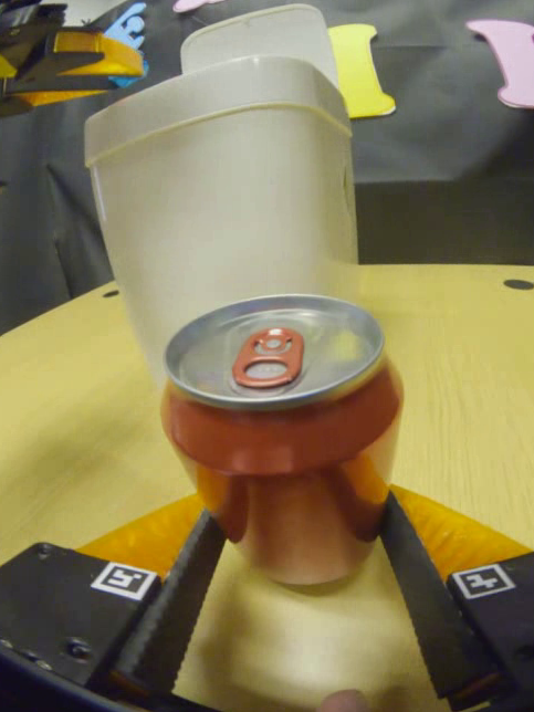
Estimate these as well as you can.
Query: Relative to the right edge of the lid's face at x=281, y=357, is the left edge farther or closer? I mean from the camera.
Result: farther
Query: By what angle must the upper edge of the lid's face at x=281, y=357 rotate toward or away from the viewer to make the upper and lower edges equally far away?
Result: turn it 53° toward the viewer
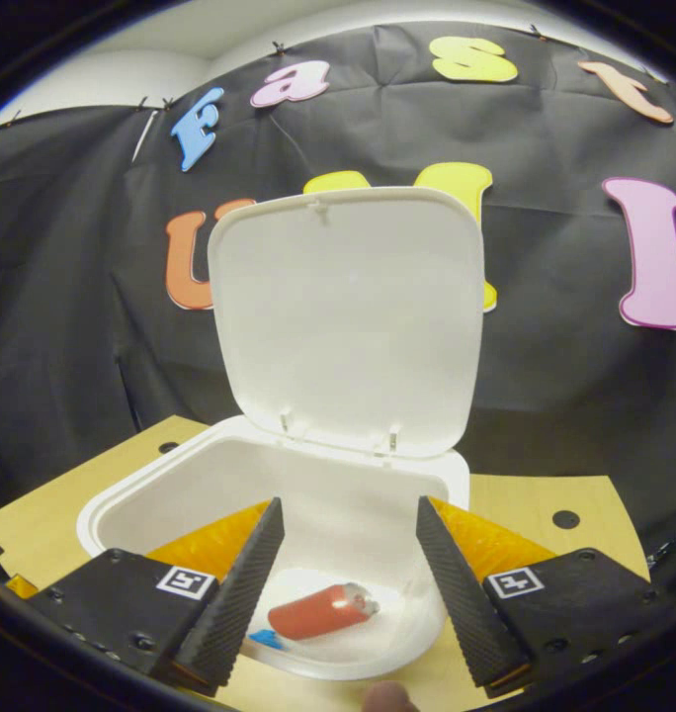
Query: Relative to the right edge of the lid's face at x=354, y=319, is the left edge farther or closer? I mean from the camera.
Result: farther
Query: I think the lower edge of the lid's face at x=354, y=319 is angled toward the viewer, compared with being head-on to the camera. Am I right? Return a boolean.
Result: false
